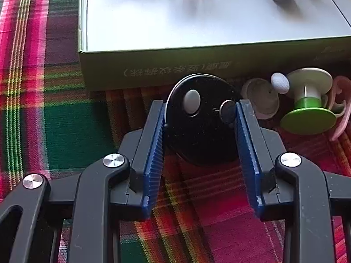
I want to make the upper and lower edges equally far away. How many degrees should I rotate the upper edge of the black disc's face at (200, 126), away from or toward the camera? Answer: Turn it away from the camera by 3°.
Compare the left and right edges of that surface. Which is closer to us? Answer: Left.
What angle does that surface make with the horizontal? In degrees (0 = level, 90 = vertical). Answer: 25°.
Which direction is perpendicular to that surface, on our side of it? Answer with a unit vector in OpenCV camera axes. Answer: (0.30, 0.07, -0.95)
